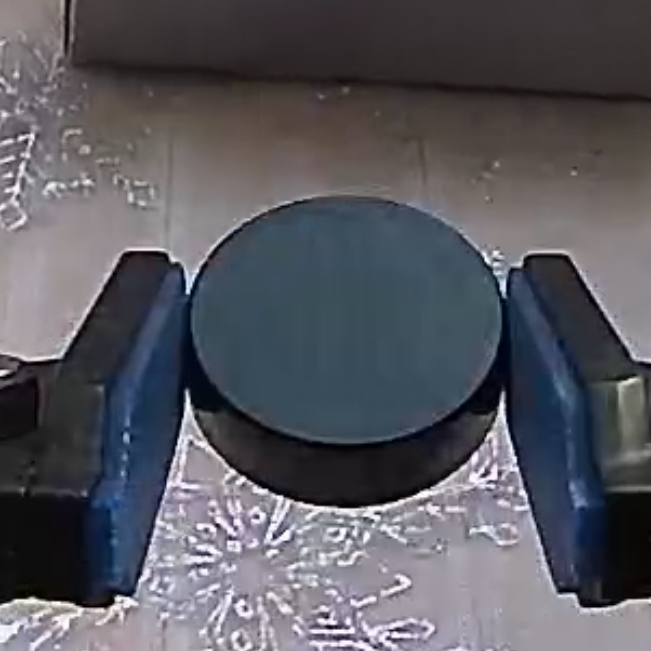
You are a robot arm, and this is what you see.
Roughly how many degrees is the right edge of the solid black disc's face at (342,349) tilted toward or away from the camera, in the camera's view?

Toward by 1°.

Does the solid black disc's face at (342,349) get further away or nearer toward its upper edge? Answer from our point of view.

Further away.

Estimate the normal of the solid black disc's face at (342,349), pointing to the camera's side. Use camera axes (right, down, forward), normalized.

x=-0.03, y=-0.58, z=-0.82

